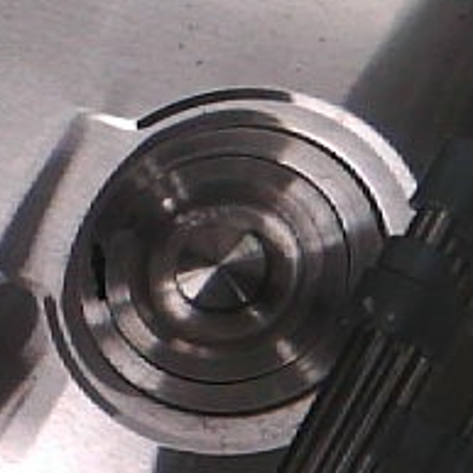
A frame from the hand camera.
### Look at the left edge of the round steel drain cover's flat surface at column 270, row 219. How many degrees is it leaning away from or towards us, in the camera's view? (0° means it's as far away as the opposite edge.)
8° away.

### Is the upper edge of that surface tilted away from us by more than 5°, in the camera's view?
Yes.

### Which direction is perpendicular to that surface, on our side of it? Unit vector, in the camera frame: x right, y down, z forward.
x=-0.16, y=-0.21, z=-0.96

